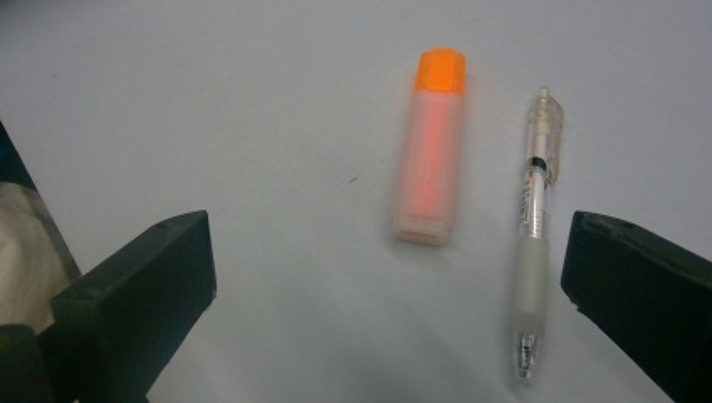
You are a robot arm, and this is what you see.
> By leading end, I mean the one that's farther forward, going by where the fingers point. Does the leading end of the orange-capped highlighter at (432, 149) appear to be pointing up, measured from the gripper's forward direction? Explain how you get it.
Ends: upper (446, 49); lower (419, 242)
Axis, lower to upper (right, down, forward): [0.21, -0.85, 0.47]
Fingers: [-0.01, -0.31, 0.95]
Result: Yep.
